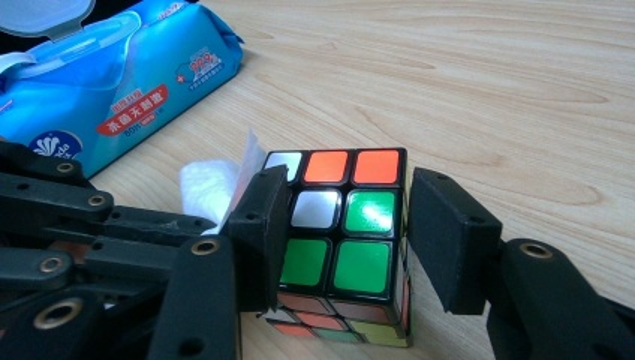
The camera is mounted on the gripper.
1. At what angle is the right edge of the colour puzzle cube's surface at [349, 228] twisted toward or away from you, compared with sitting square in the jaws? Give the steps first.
Normal (right, down, forward): x=-0.24, y=-0.59, z=-0.78
Line between the fingertips: x=1.00, y=0.01, z=0.01
Result: toward by 14 deg
